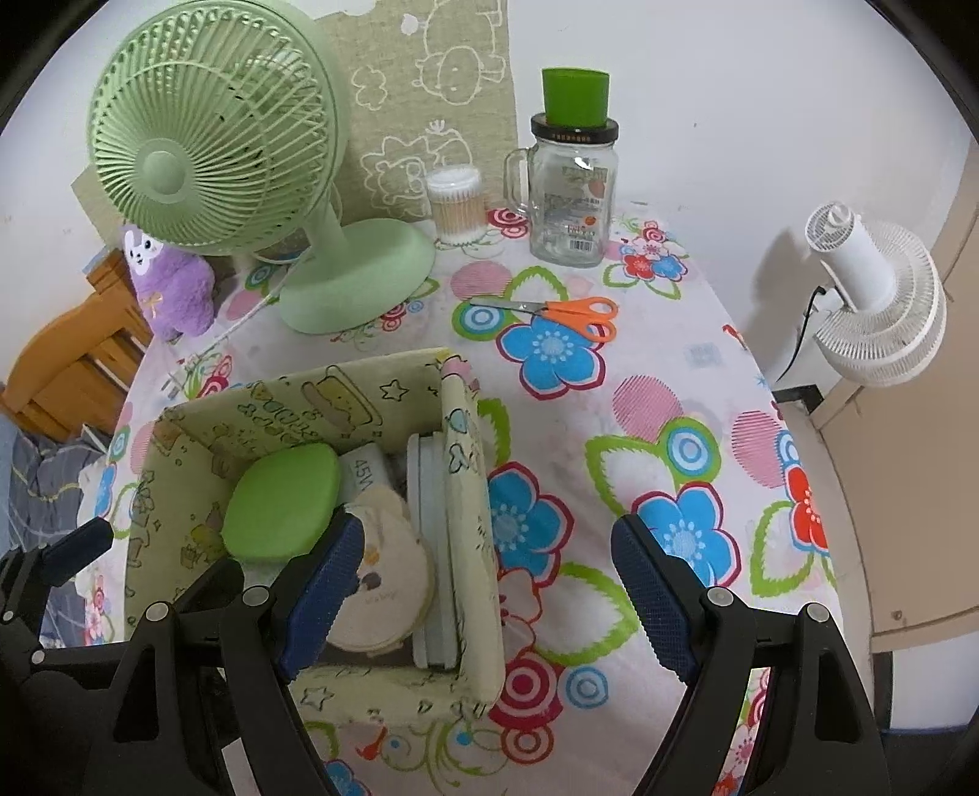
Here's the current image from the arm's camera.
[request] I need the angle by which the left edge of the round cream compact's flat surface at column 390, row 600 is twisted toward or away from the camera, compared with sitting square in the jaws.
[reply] away from the camera by 10°
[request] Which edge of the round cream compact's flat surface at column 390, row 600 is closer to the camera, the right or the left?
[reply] the right edge
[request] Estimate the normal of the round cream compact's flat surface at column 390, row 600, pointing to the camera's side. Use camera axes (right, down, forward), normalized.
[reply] [-0.17, -0.52, -0.84]
